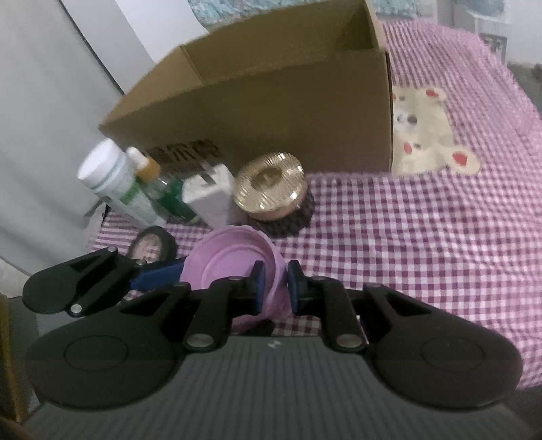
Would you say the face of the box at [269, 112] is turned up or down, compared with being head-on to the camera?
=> down
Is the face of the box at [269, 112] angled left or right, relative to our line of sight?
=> left
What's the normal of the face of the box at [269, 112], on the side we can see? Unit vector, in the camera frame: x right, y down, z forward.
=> [-0.23, 0.87, -0.43]
